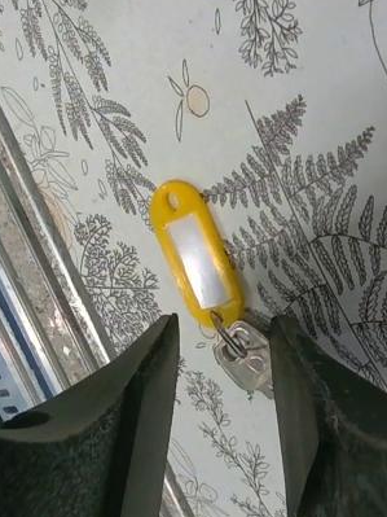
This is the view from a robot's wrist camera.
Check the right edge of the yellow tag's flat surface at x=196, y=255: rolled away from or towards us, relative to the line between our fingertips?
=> towards us
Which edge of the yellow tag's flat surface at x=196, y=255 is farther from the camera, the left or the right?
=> the left edge
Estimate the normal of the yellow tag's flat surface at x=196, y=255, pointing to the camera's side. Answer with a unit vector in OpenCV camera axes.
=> x=-0.61, y=0.32, z=-0.72
